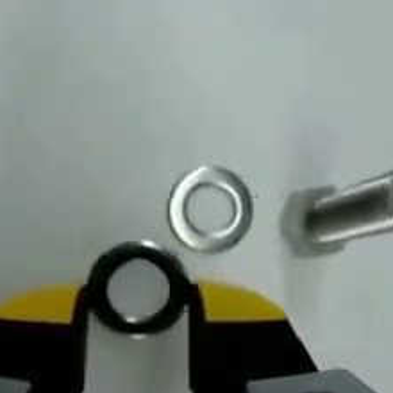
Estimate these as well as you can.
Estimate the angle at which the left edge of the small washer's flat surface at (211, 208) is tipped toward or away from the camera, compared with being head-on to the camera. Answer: 14 deg toward the camera
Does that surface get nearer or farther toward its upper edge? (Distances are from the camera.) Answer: farther
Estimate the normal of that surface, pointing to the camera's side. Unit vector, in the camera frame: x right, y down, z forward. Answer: (0.21, -0.16, -0.96)
